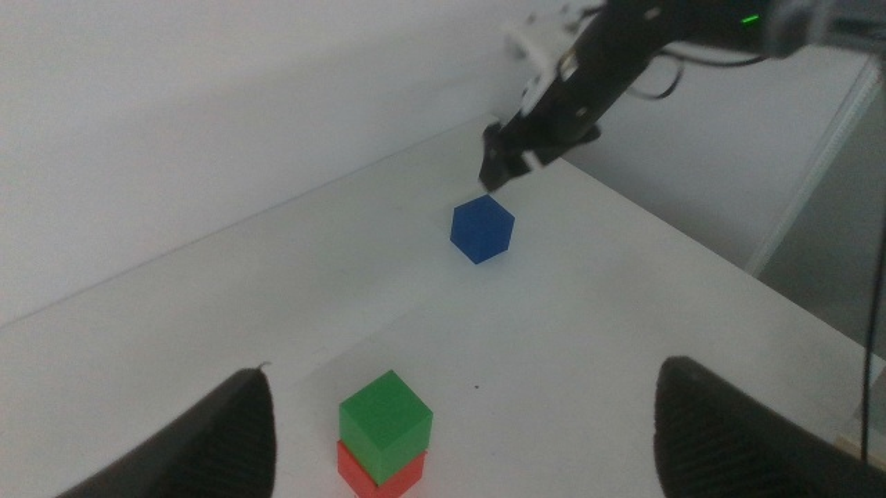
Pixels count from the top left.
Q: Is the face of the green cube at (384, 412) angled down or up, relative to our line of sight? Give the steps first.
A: Normal (right, down, forward): [0.10, -0.68, -0.72]
Result: Up.
